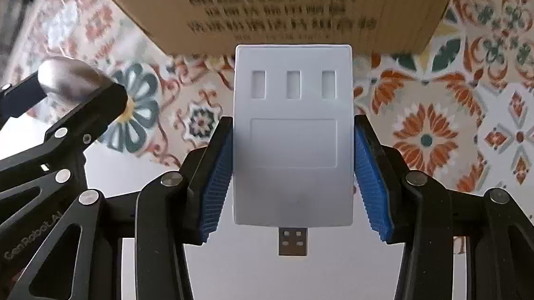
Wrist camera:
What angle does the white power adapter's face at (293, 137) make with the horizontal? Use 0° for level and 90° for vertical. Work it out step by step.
Normal (right, down, forward): (-0.11, 0.10, -0.99)
Up: (-0.23, -0.13, -0.97)
Result: 15 degrees
